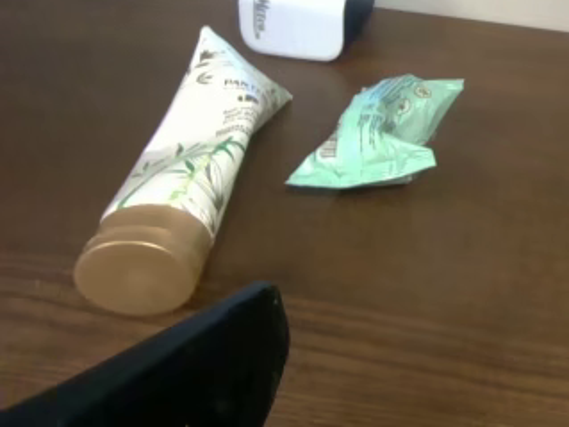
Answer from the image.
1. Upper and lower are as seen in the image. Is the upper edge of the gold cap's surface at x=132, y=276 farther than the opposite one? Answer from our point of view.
No
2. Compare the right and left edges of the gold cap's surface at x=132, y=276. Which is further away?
Left
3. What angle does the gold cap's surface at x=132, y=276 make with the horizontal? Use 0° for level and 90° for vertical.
87°
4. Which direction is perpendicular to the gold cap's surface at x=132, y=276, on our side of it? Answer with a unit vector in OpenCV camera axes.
[-0.24, 0.61, -0.75]
